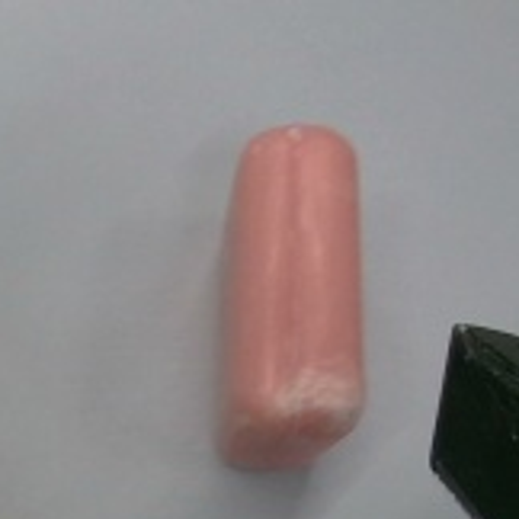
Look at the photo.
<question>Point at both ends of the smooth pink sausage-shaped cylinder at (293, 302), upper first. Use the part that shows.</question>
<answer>(299, 126) and (287, 470)</answer>
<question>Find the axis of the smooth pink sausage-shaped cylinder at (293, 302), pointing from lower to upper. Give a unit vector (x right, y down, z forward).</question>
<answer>[0.04, -0.89, 0.45]</answer>
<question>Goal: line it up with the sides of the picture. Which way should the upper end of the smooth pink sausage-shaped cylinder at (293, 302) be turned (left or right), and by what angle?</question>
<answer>turn it left by 2°</answer>
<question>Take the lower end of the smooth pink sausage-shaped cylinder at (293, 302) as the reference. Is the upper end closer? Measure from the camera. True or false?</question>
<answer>false</answer>
